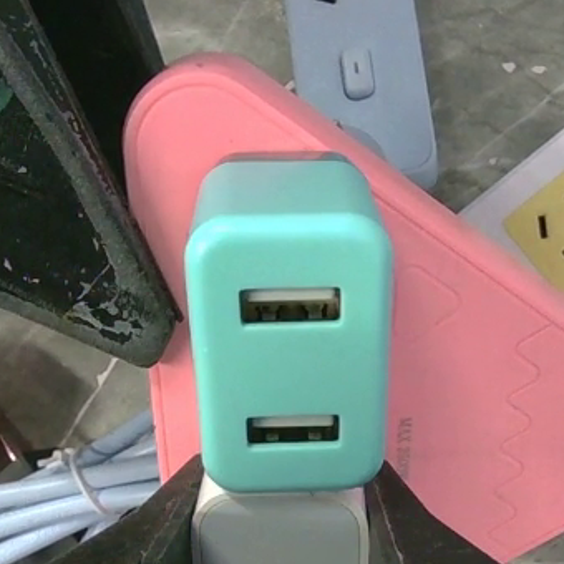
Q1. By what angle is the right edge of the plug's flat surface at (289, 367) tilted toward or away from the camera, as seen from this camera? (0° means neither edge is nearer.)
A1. 1 degree toward the camera

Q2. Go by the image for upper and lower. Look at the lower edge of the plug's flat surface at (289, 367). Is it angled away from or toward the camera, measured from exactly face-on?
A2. away from the camera

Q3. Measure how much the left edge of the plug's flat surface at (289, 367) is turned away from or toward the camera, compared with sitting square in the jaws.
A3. 2 degrees toward the camera

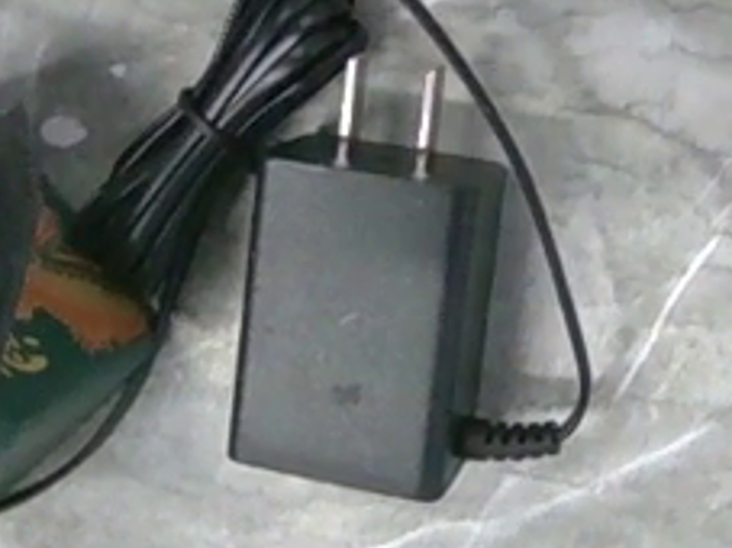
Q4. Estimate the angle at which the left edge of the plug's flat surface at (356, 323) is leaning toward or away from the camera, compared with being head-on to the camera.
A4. 19 degrees away from the camera

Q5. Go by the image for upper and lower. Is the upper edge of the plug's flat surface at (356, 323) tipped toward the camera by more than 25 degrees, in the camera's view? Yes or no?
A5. no

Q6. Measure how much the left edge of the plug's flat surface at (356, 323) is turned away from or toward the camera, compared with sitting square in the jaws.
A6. 12 degrees away from the camera

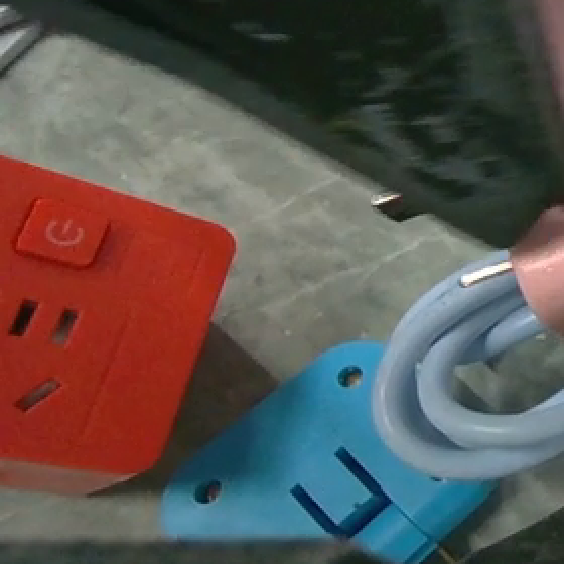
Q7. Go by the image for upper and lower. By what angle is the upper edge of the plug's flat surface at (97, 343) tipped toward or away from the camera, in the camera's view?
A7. 10 degrees away from the camera

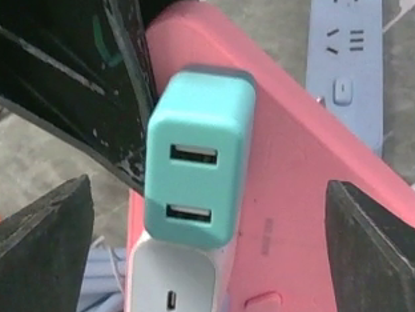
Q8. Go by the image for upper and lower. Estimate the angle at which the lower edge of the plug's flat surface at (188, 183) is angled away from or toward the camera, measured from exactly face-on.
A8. 25 degrees away from the camera

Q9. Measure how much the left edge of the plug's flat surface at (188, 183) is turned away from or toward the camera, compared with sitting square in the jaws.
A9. 8 degrees away from the camera

